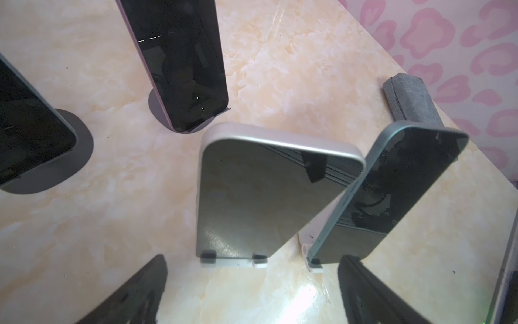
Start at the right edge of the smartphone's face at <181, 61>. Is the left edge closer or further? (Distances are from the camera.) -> closer
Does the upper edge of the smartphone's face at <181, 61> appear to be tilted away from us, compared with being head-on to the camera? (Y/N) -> N
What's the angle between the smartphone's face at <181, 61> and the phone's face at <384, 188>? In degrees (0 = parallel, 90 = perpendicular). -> 35 degrees
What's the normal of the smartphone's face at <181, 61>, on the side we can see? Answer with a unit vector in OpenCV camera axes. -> (0.70, 0.52, -0.48)
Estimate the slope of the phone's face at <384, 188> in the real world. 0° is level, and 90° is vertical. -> 57 degrees
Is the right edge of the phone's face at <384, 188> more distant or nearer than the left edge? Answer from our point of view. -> more distant
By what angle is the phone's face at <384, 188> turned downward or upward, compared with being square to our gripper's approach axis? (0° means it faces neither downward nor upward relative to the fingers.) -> 9 degrees downward
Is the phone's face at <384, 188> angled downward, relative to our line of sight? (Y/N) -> Y
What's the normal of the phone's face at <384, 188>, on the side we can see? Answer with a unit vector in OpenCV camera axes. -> (0.19, 0.58, -0.80)
